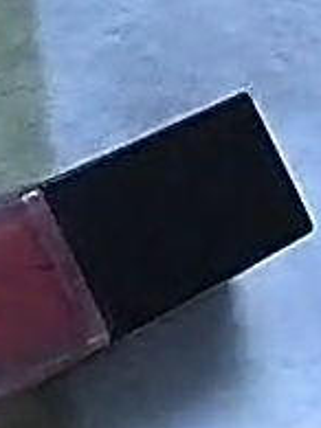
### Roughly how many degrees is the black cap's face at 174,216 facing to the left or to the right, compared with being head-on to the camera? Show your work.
Normal (right, down, forward): (0.58, -0.32, -0.75)
Result: 38° right

